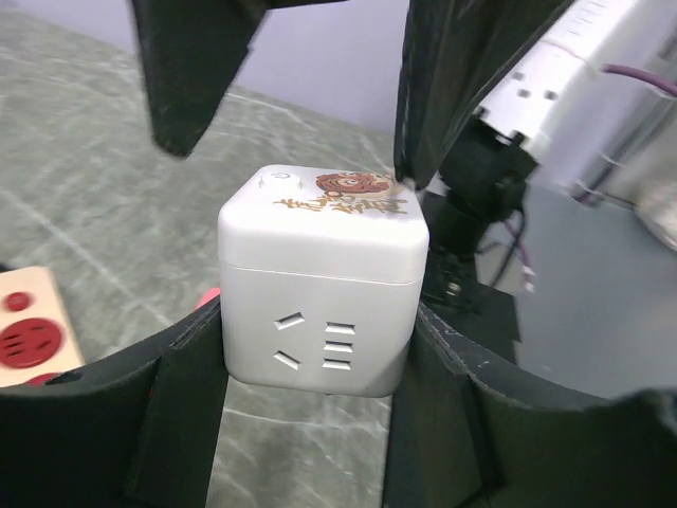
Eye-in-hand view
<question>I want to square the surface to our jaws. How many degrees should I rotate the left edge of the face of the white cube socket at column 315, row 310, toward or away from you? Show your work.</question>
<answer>Normal (right, down, forward): [-0.07, 0.41, -0.91]
Line between the fingertips: [1.00, 0.01, 0.00]
Result: turn it 4° toward me</answer>
